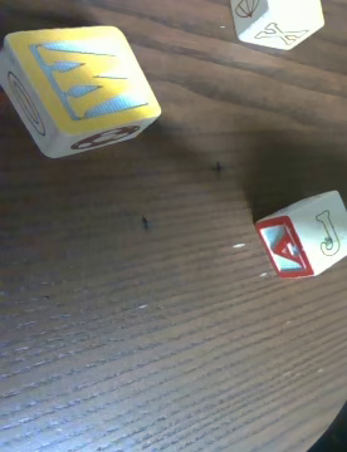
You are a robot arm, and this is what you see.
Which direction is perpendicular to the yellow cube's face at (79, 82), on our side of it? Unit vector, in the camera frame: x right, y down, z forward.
[0.27, -0.06, -0.96]
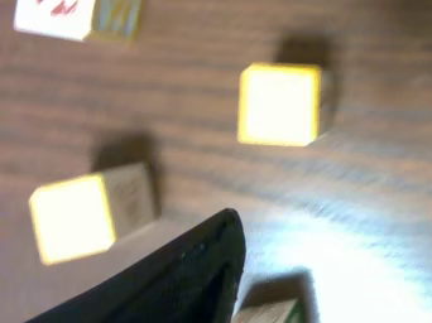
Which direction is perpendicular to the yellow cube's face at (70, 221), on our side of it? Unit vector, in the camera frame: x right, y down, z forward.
[-0.43, 0.16, -0.89]
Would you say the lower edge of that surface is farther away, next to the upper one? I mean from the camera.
yes
